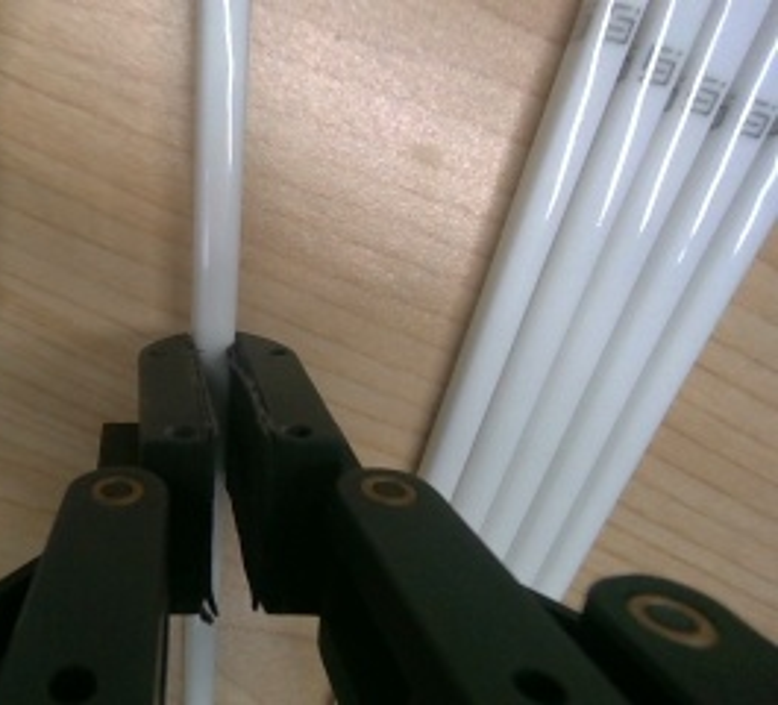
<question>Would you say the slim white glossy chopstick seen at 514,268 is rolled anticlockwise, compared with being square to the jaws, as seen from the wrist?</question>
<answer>no</answer>
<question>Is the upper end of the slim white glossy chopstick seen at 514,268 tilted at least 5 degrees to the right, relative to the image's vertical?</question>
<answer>yes</answer>
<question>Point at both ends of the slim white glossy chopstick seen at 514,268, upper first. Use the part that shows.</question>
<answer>614,0 and 432,489</answer>
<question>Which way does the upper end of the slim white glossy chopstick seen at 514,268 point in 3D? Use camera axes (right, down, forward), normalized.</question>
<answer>x=0.30, y=-0.94, z=-0.16</answer>
